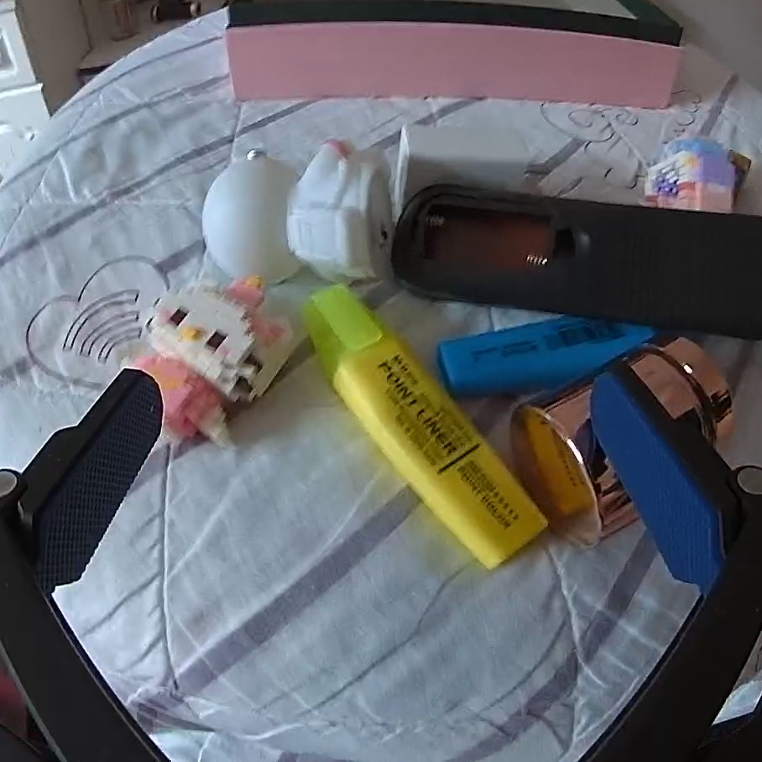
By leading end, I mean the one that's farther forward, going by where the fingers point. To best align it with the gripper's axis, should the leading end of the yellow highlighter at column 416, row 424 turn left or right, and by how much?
turn it 36 degrees right

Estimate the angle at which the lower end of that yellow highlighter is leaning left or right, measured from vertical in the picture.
37 degrees right

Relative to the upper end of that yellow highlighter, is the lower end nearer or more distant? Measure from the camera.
nearer

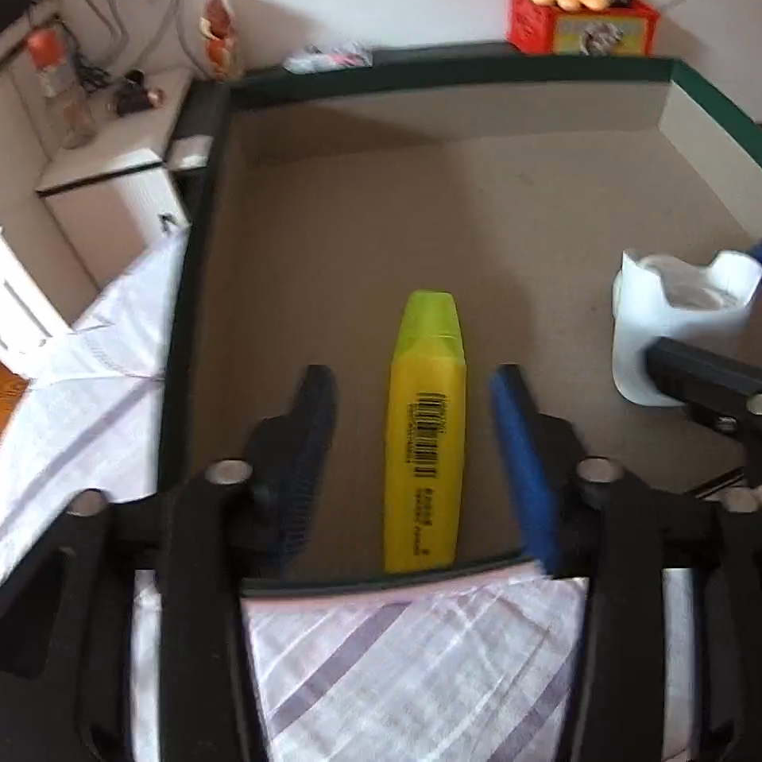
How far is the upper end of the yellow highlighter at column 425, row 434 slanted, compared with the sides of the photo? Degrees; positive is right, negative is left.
3

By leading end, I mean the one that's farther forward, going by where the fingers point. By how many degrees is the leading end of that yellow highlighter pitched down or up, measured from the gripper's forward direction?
38 degrees up

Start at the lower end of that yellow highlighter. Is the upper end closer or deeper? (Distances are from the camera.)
deeper

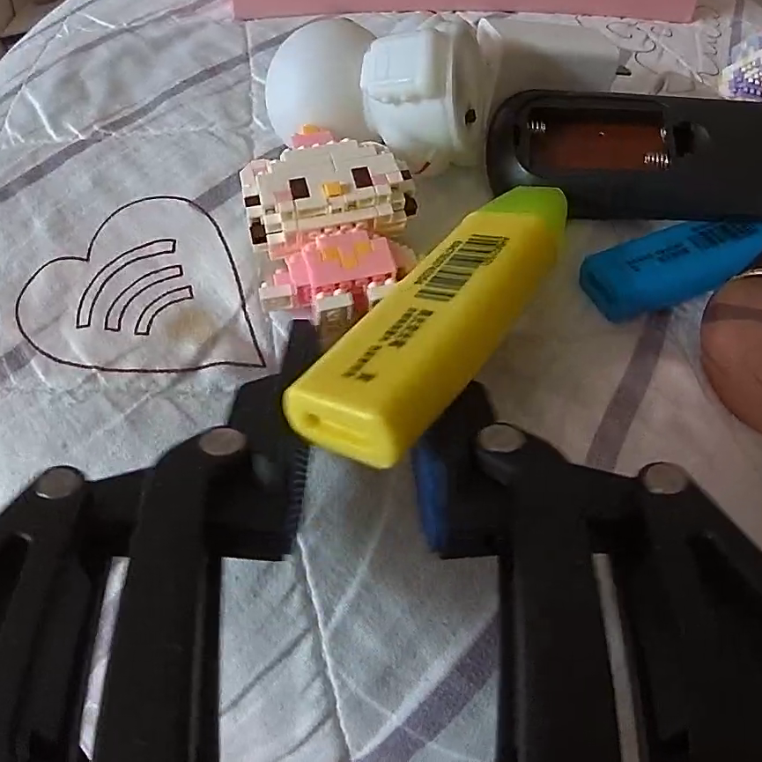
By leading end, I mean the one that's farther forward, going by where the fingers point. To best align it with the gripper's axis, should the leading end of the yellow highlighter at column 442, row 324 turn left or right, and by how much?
turn it 40 degrees left

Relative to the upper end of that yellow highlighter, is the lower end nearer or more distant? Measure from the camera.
nearer

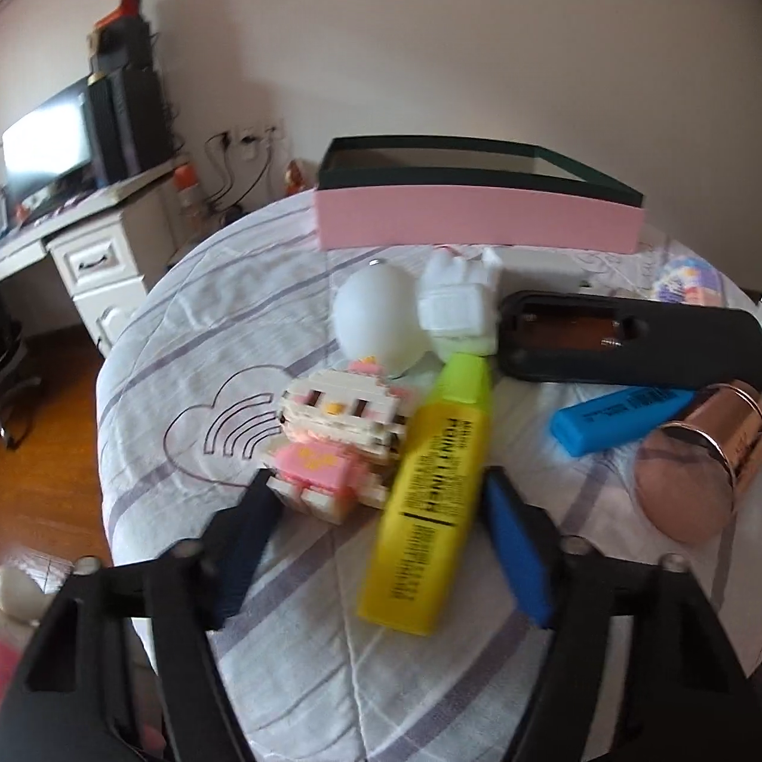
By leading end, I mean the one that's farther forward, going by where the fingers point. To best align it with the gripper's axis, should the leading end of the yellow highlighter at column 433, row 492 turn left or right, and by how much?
turn it 22 degrees left

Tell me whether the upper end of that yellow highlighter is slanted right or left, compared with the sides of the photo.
right

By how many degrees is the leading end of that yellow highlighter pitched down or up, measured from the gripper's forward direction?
35 degrees up

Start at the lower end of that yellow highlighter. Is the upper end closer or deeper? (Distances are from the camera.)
deeper

